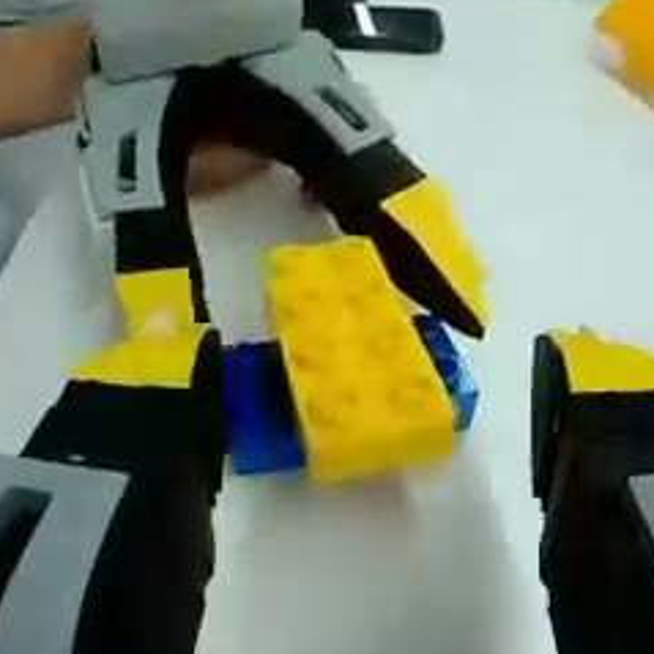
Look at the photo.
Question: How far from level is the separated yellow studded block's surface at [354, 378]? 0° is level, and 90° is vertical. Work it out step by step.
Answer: Normal (right, down, forward): x=-0.07, y=-0.59, z=-0.81
Up: x=0.00, y=-0.67, z=-0.75
Result: 7 degrees

